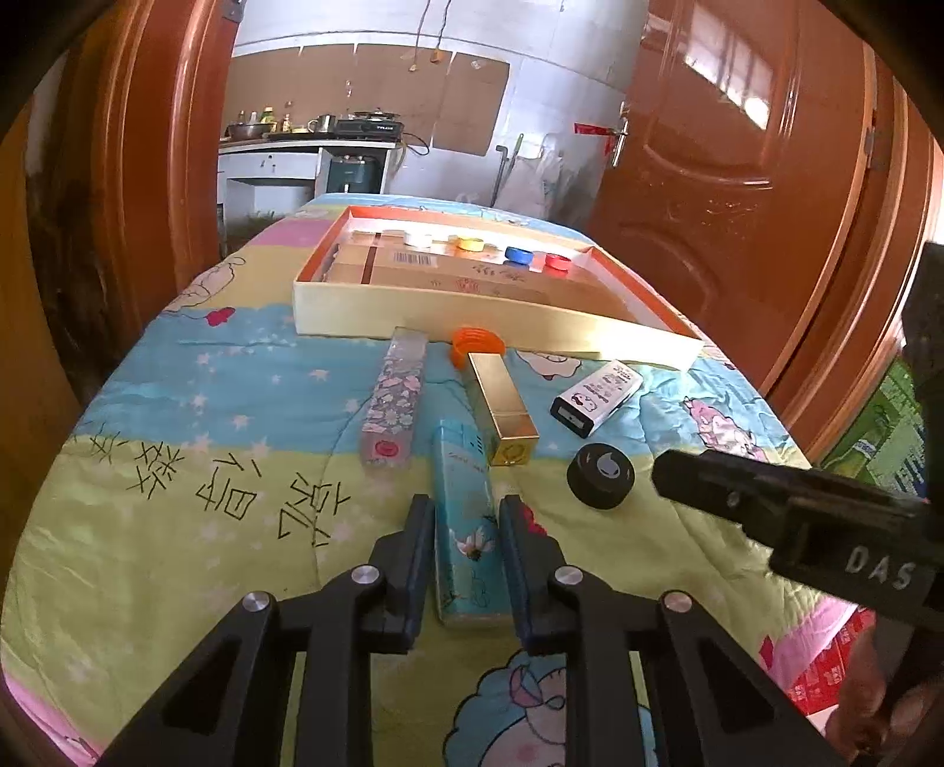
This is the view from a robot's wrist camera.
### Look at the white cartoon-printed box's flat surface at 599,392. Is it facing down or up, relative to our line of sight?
up

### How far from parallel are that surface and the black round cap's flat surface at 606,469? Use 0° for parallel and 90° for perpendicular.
6°

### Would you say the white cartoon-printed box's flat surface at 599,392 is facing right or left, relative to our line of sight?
right

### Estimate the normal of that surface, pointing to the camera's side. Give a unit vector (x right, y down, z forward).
[0.19, -0.79, -0.59]

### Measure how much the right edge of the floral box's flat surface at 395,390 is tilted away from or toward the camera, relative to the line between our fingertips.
11° away

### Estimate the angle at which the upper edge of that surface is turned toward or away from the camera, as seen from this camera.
50° away

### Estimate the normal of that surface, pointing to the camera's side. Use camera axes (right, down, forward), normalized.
[0.21, -0.78, -0.59]

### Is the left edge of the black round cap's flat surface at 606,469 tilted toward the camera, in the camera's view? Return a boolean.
true

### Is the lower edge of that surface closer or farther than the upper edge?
closer

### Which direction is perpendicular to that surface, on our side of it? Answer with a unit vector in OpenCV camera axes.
[0.15, -0.73, -0.67]

